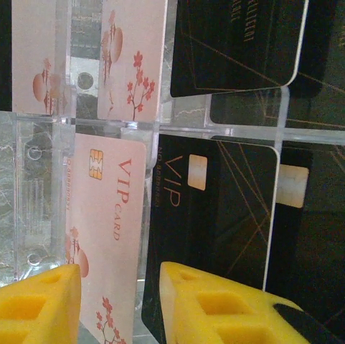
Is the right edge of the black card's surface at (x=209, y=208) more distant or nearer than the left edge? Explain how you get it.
Normal (right, down, forward): [-0.77, 0.02, -0.63]
Result: nearer
